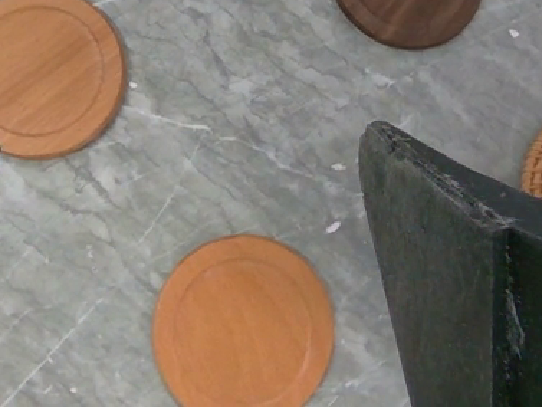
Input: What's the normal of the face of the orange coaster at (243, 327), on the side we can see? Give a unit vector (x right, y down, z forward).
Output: (0.17, 0.01, -0.98)
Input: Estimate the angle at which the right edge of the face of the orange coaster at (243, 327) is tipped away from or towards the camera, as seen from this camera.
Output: away by 8 degrees
